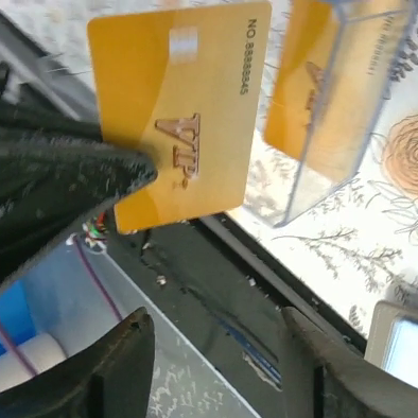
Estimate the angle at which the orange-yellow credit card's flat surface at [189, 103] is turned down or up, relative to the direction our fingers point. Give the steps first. Normal (right, down, forward): x=0.29, y=0.69, z=-0.66
Fingers: x=0.01, y=-0.69, z=0.72
Result: down by 3 degrees
